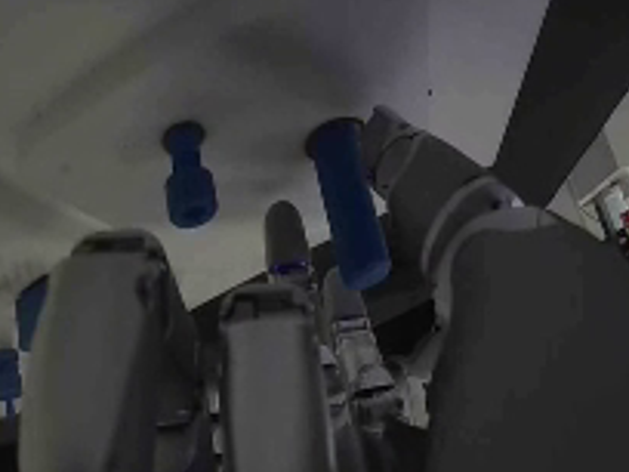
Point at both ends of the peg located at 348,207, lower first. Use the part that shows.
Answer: 370,289 and 326,123
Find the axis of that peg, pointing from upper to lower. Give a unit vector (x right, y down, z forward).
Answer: (0.29, 0.91, -0.31)
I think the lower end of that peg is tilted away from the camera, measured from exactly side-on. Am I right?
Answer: No
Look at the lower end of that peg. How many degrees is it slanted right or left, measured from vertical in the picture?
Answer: 15 degrees right
